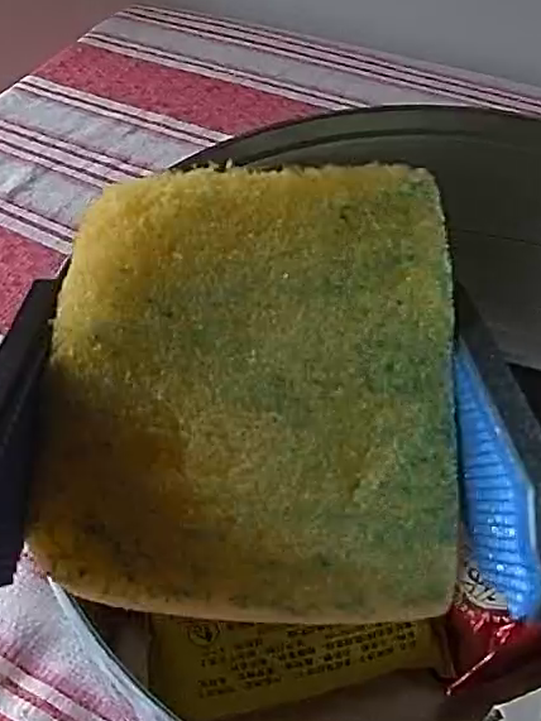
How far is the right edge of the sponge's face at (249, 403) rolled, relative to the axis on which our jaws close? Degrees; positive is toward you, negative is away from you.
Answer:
2
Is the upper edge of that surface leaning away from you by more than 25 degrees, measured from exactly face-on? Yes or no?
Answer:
no
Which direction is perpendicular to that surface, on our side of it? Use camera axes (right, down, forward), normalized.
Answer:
[0.01, -0.32, -0.95]
